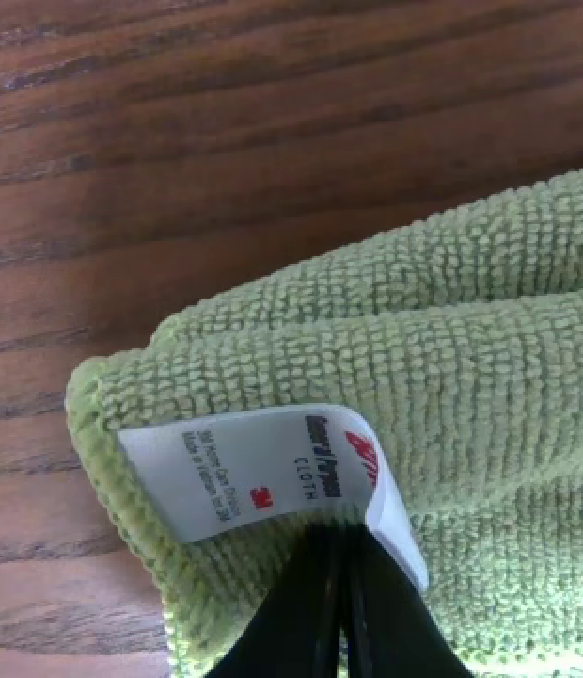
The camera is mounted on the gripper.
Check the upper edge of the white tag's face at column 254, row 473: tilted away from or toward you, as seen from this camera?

Toward.

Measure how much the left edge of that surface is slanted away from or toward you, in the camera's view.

Away by 4 deg.

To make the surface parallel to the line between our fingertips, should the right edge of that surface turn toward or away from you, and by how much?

Turn it toward me by 3 deg.

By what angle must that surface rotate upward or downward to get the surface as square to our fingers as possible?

Turn it up by 6 deg.

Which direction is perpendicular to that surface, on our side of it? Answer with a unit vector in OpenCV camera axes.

[-0.01, 0.53, -0.85]

